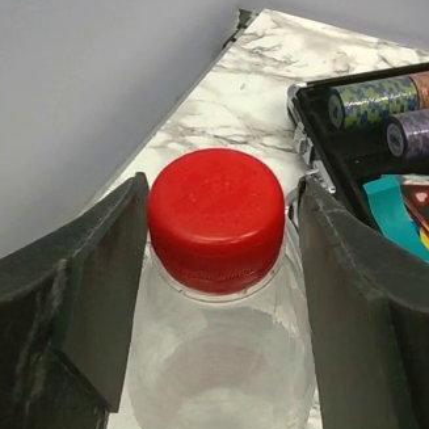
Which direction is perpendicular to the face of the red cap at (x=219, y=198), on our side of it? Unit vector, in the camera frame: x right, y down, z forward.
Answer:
x=-0.05, y=-0.69, z=-0.73
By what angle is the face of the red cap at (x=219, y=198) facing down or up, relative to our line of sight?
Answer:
Up by 45°
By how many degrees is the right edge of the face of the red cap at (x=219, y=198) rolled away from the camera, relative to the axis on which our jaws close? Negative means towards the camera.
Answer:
0
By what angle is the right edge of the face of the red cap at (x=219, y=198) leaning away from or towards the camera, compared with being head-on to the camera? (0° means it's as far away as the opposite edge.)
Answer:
Towards by 3°
